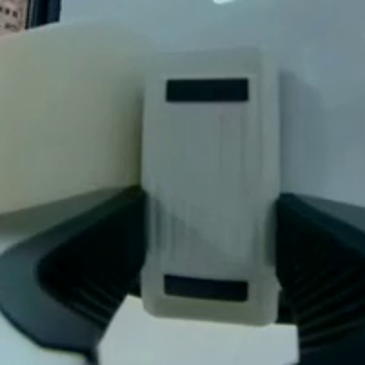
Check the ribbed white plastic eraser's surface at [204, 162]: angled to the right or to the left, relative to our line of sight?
To the left.

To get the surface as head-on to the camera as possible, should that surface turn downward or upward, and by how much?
Turn it 11 degrees upward.

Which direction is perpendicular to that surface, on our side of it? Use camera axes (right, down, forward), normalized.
(-0.30, 0.25, -0.92)

